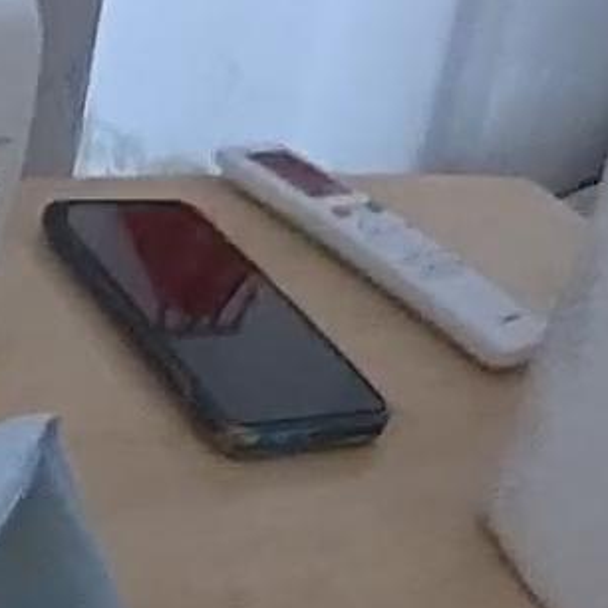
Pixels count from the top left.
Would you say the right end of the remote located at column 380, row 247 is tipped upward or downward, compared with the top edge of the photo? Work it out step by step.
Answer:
Ends: right column 532, row 357; left column 222, row 143
Result: down
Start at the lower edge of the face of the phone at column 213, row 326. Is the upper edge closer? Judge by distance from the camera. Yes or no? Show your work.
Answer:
Normal (right, down, forward): (0.28, -0.85, -0.44)
Result: no
